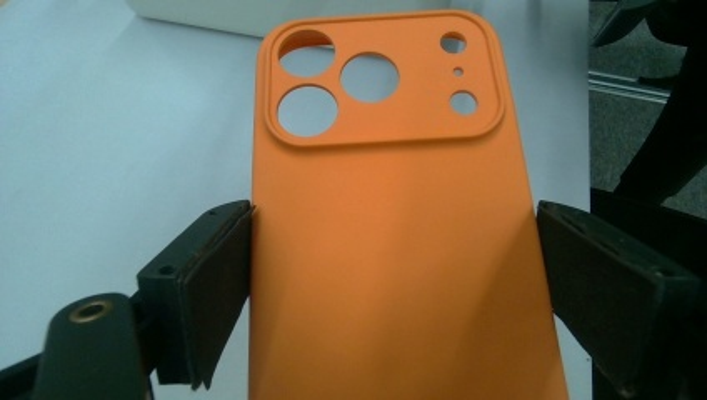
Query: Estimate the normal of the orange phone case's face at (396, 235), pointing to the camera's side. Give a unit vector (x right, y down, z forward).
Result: (-0.01, -0.28, -0.96)
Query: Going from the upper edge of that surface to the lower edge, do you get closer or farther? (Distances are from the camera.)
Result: closer
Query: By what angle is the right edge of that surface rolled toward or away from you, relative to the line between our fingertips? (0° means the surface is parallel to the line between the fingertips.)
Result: 1° toward
